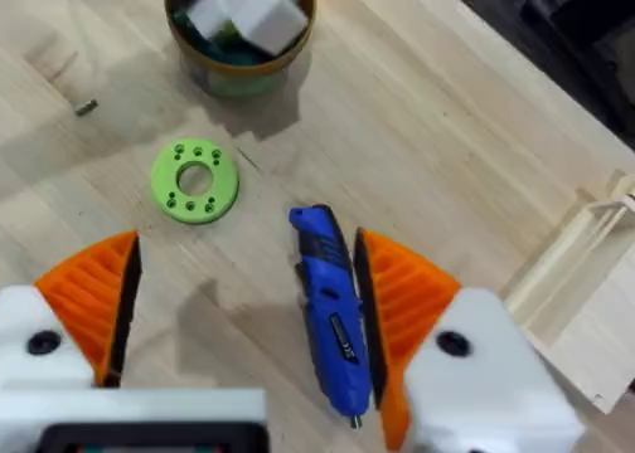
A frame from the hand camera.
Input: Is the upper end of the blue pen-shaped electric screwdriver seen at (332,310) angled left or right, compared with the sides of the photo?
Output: Left
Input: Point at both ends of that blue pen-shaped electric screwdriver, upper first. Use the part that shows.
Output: (314,204) and (351,427)
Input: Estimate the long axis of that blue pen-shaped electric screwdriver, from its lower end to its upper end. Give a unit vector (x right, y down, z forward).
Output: (-0.16, -0.98, 0.13)
